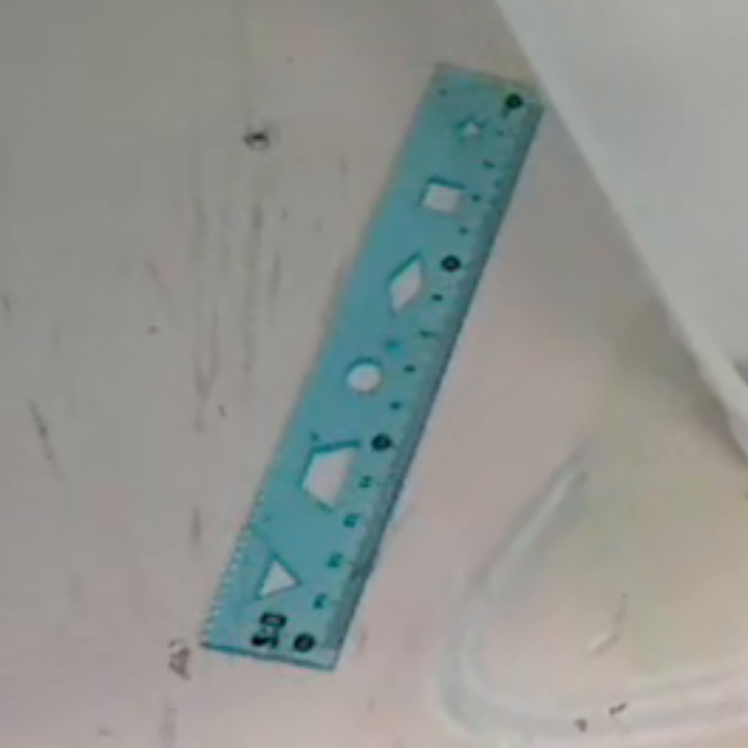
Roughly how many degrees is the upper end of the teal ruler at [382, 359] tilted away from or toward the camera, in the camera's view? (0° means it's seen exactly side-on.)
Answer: Away from the camera by 21°
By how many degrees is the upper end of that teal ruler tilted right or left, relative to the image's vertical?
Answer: Right by 21°
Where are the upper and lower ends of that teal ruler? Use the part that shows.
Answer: [494, 75] and [263, 663]
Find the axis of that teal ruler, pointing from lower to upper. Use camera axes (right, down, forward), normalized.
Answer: (0.31, -0.89, 0.34)
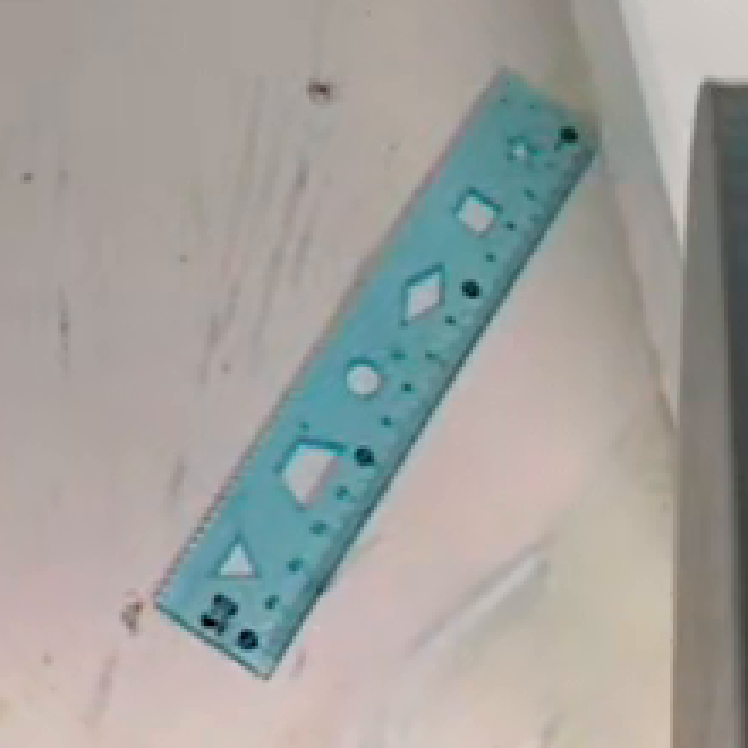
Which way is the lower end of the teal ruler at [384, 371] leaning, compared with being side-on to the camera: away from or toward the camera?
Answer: Toward the camera
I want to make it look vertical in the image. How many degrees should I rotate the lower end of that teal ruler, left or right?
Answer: Turn it right by 32°
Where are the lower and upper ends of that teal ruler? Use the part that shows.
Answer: [209, 648] and [554, 101]
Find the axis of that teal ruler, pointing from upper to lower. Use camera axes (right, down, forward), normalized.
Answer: (-0.51, 0.76, -0.40)
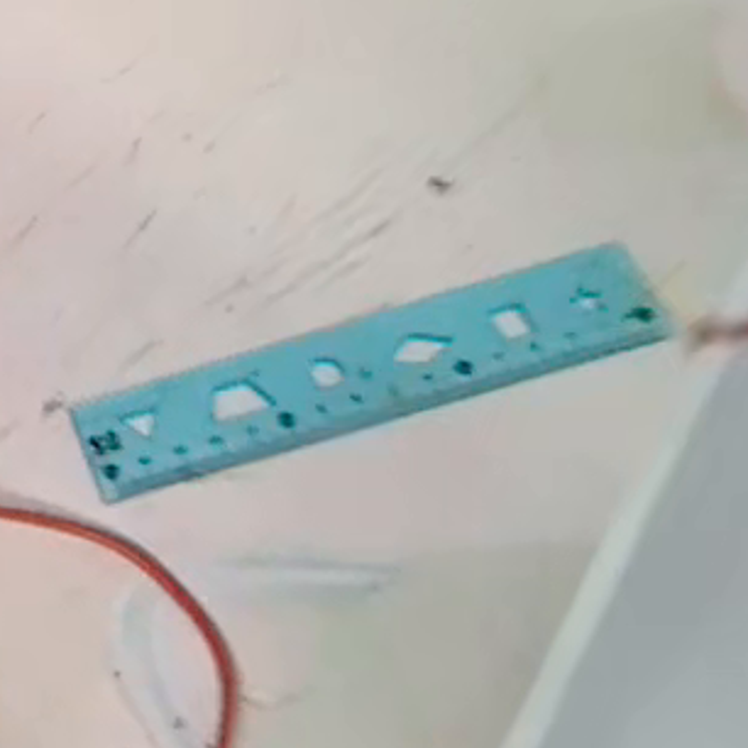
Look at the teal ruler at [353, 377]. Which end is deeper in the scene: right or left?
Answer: The right end
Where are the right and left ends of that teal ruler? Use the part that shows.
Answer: [652, 285] and [83, 460]
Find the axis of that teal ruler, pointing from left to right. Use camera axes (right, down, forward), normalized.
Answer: (0.91, -0.31, 0.29)
